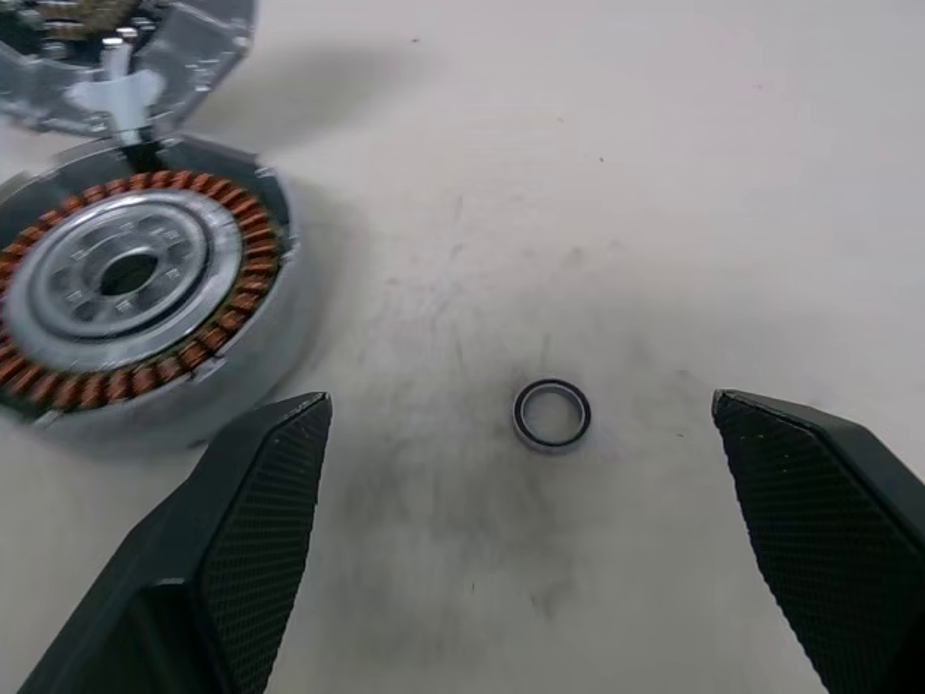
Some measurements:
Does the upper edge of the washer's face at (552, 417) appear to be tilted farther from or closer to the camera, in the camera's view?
farther
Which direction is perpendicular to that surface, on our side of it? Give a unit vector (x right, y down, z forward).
[-0.03, -0.55, -0.84]
